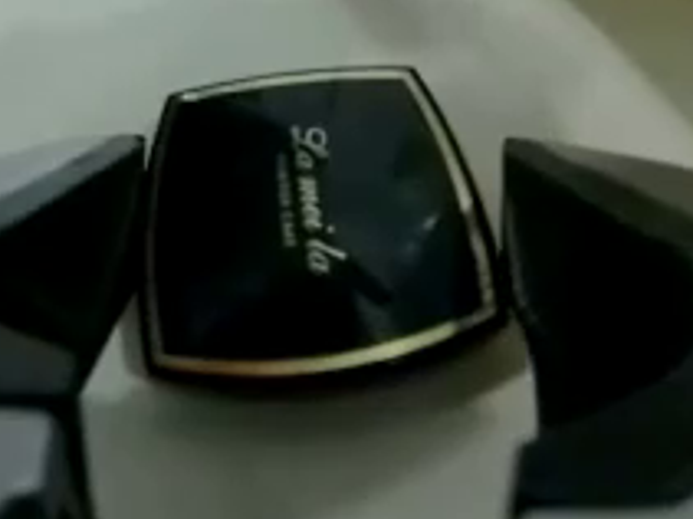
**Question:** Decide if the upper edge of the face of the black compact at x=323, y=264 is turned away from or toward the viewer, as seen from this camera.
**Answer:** Away from the viewer

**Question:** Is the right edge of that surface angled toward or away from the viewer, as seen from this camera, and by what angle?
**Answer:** Away from the viewer by 1°

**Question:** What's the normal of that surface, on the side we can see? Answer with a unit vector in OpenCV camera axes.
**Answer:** [0.04, -0.38, -0.93]

